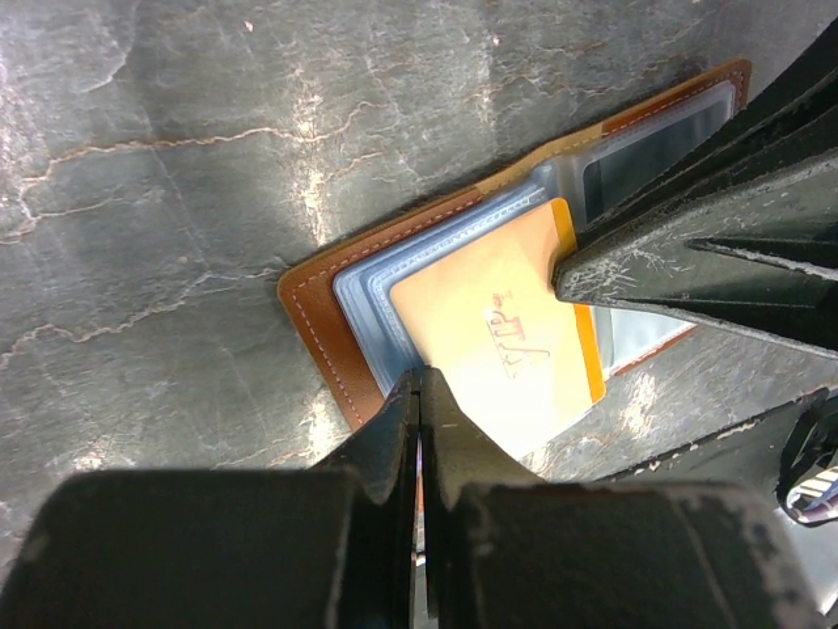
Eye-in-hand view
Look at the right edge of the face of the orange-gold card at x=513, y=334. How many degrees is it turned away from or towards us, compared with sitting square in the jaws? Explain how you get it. Normal (right, down, forward): x=0.38, y=0.39, z=-0.84
Line between the fingertips: x=1.00, y=0.00, z=-0.01
Result: Away by 23°.
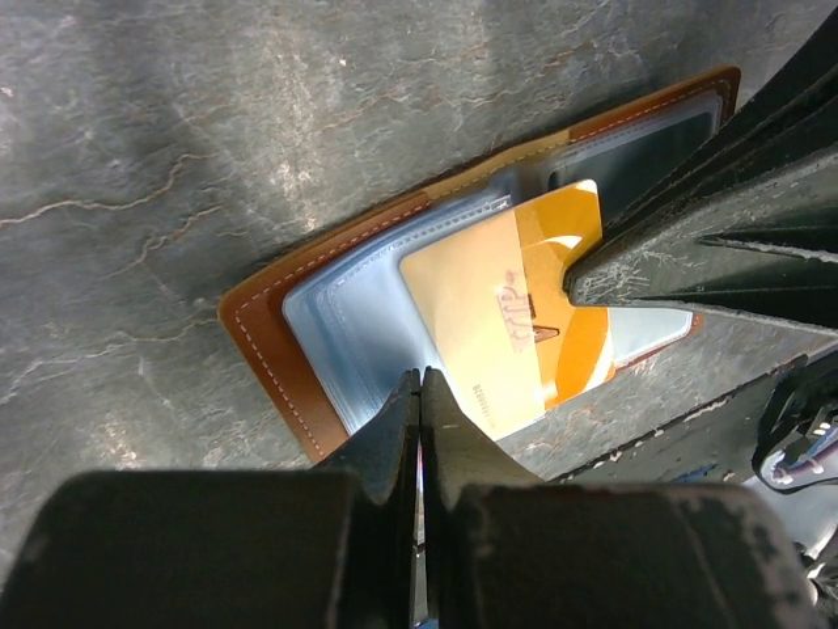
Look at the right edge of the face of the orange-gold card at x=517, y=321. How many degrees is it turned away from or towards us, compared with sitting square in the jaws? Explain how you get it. Normal (right, down, forward): x=0.33, y=0.50, z=-0.80
Line between the fingertips: x=1.00, y=0.00, z=-0.01
Result: Away by 20°.
